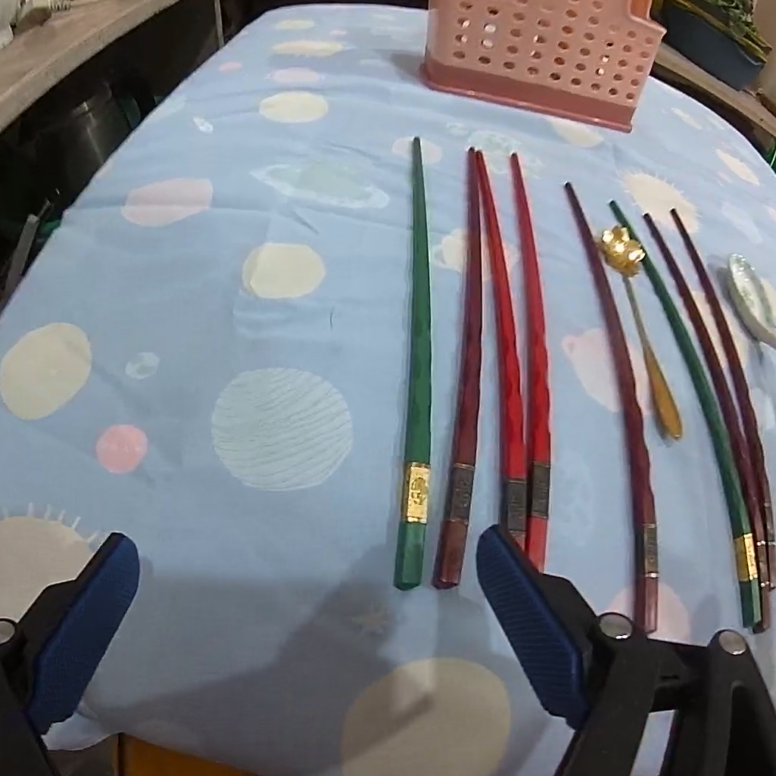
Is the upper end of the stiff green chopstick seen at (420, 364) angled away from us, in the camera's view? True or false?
true
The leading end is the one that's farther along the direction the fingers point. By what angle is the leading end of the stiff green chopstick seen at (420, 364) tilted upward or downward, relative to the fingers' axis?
upward by 47°
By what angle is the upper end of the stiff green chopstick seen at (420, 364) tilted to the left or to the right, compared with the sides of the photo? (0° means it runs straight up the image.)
to the right by 1°
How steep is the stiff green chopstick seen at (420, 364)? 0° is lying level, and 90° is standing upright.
1°
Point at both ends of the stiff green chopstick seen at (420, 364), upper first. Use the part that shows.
(415, 138) and (406, 590)
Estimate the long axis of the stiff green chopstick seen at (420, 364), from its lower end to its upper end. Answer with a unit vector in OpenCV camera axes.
[0.06, -0.86, 0.51]
